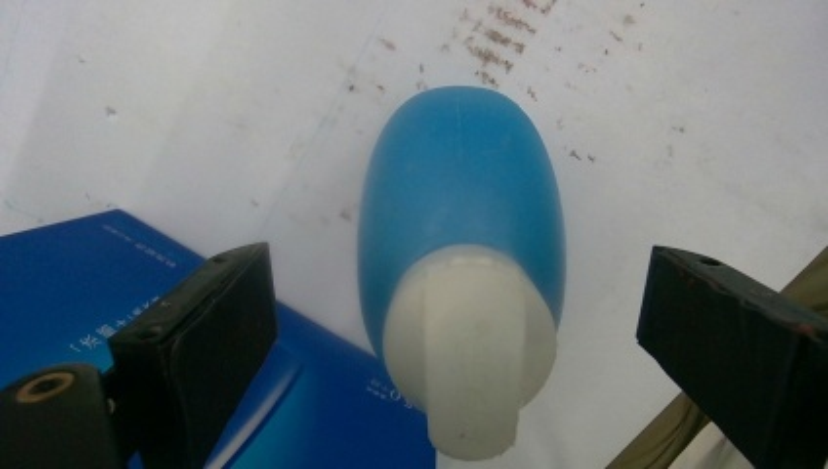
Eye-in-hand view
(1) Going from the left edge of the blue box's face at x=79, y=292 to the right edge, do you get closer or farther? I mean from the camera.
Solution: farther
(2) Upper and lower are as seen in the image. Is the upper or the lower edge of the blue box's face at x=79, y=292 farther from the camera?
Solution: upper
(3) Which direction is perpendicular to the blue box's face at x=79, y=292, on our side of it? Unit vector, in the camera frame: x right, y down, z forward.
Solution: x=0.52, y=-0.82, z=-0.24
